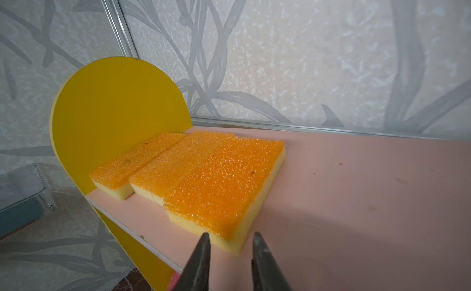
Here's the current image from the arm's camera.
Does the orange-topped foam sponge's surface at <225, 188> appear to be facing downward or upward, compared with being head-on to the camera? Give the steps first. Normal (right, down, forward): (-0.19, -0.85, -0.49)
Result: up
